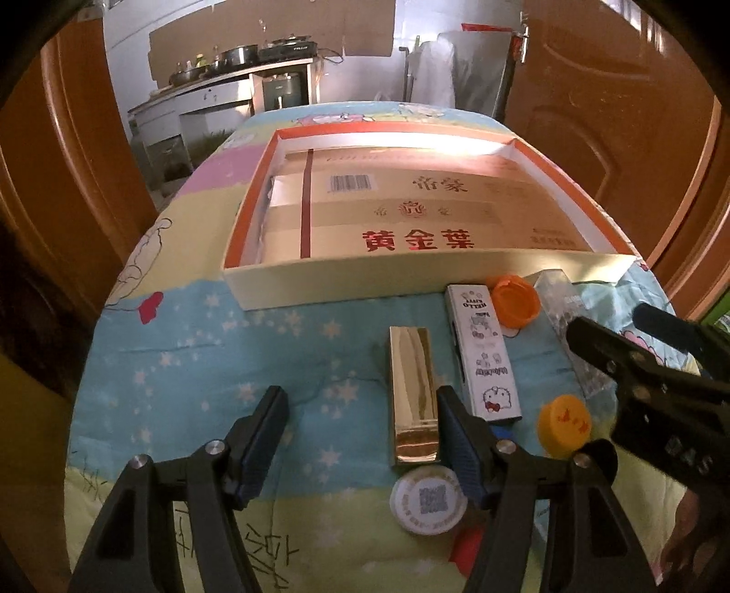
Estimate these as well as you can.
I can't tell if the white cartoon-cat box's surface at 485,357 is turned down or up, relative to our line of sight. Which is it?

up

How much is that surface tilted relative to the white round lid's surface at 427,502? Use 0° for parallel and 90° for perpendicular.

1°

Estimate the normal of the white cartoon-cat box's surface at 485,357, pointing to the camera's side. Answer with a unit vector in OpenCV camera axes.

x=0.00, y=-0.63, z=-0.78

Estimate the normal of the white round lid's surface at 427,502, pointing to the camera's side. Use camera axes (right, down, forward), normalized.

x=0.02, y=-0.63, z=-0.78

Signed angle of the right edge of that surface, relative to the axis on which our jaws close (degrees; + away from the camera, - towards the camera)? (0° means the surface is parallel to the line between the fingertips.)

0

